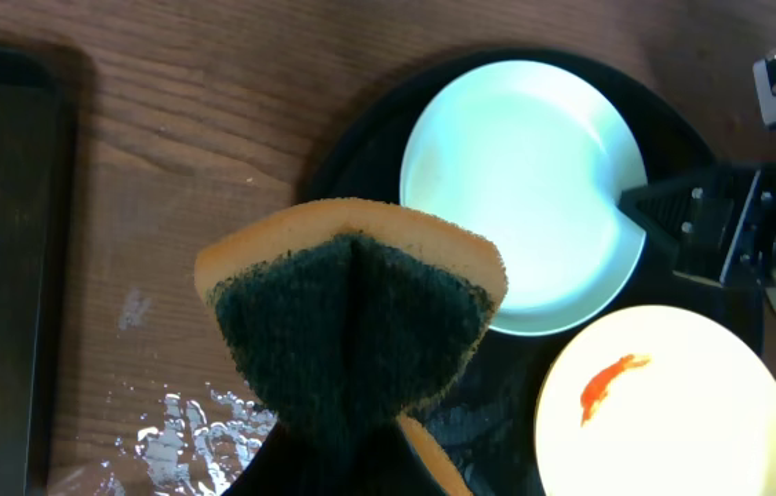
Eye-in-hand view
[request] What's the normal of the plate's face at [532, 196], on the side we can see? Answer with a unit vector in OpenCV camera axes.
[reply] [0.27, -0.01, -0.96]
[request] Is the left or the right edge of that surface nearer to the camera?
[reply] Left
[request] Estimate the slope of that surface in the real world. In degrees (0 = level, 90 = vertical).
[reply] 2°
